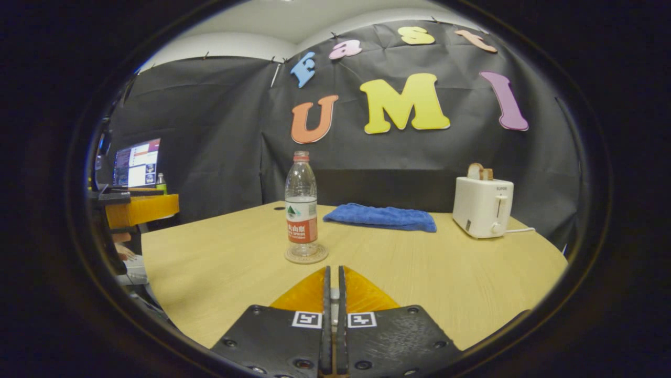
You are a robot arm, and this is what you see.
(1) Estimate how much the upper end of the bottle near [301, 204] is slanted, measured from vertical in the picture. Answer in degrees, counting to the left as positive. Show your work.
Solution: Ends: upper [300, 151]; lower [305, 256]
Result: 3
